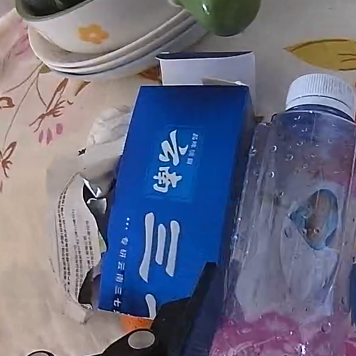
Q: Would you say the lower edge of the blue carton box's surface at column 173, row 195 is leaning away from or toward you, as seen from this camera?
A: toward
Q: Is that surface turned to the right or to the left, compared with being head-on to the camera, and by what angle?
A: 25 degrees left
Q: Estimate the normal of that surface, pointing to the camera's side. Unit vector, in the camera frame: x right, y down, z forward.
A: x=-0.40, y=-0.27, z=-0.88
